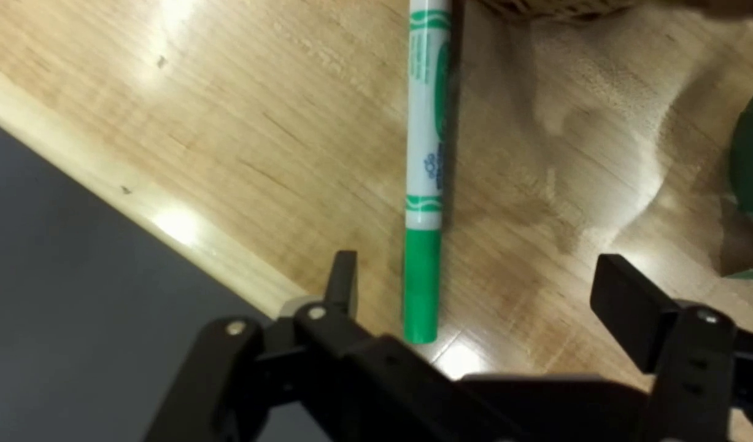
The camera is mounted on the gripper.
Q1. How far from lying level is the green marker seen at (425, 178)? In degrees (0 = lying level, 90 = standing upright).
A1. 1°

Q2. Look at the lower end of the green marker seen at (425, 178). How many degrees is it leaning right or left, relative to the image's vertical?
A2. 2° left

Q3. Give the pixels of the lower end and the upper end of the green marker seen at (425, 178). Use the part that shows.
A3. (419, 343) and (432, 0)

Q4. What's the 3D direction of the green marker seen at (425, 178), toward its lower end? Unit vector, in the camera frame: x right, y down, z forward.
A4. x=-0.01, y=0.98, z=0.21

